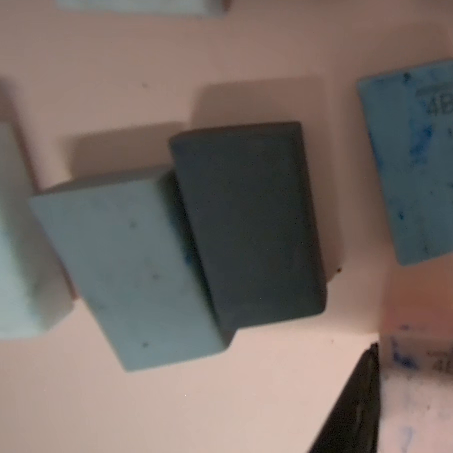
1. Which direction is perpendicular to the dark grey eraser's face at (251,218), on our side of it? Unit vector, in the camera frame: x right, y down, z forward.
(-0.27, 0.52, -0.81)
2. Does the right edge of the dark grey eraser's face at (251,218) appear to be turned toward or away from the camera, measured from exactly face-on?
toward
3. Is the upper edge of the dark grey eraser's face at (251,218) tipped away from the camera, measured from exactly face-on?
nope
